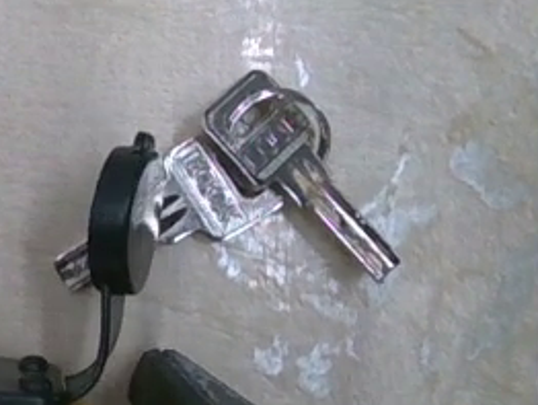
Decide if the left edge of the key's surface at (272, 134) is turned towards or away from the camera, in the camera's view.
Towards

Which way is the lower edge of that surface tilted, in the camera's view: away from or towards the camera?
Towards

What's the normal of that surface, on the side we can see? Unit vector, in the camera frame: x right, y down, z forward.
x=0.27, y=-0.15, z=-0.95

